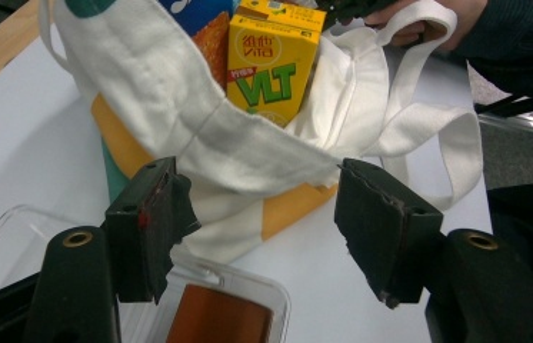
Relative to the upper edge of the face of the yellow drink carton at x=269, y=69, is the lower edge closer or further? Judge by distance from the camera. further
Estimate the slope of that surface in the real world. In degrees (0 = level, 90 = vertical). 88°
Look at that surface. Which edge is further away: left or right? left
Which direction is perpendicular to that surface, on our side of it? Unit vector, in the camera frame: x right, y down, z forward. [-0.21, 0.79, -0.58]
